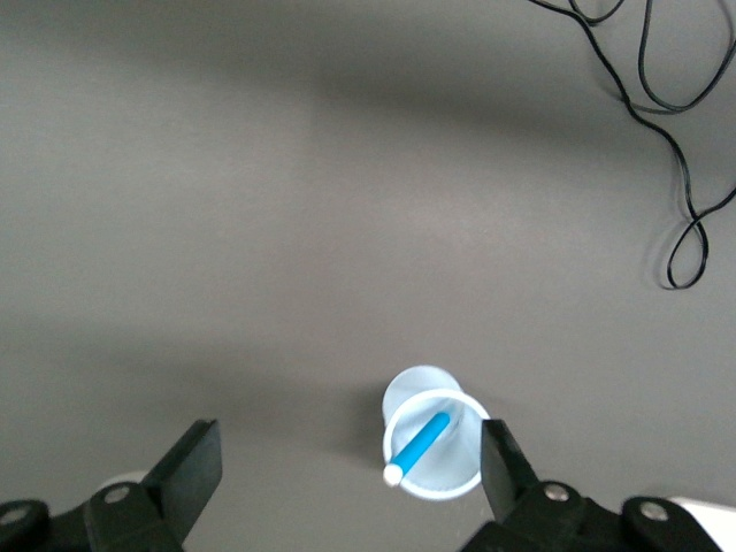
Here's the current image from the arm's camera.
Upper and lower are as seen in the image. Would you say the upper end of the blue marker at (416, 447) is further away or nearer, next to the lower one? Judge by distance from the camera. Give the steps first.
Ends: upper (447, 414); lower (385, 481)
Axis, lower to upper (right, down, forward): (0.58, -0.24, 0.78)
Result: further away
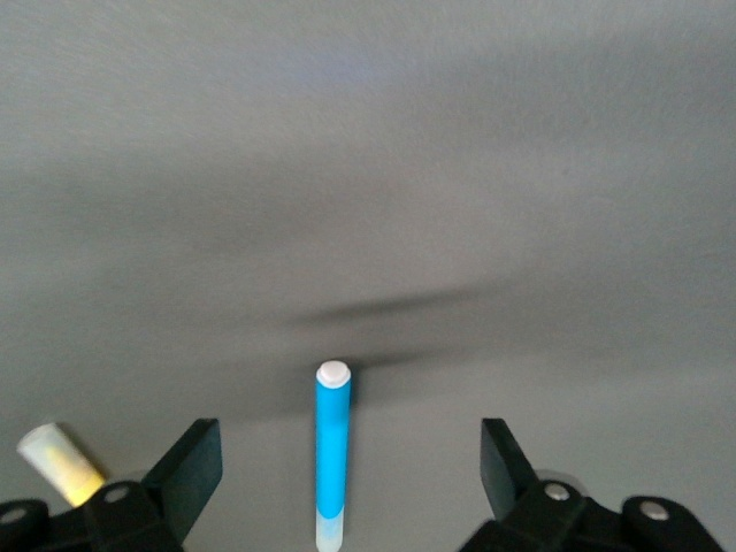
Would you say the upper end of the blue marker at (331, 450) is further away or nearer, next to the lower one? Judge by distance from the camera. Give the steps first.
Ends: upper (334, 361); lower (328, 551)
Axis, lower to upper (right, down, forward): (0.06, -0.87, -0.49)
Result: nearer
